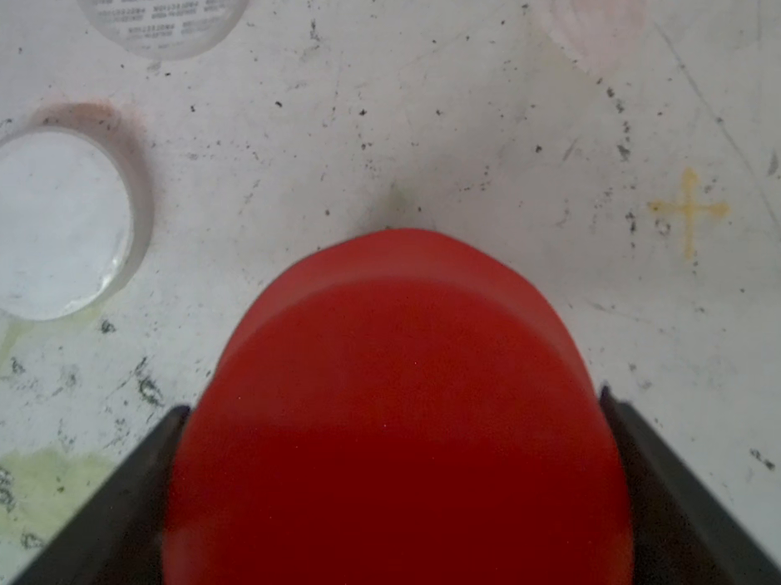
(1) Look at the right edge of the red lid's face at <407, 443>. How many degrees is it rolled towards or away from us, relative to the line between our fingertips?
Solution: 4 degrees away from us
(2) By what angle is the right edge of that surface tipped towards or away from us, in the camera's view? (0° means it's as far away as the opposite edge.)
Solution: 4 degrees away from us
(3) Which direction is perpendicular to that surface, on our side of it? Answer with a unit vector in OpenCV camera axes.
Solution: (0.05, -0.05, -1.00)
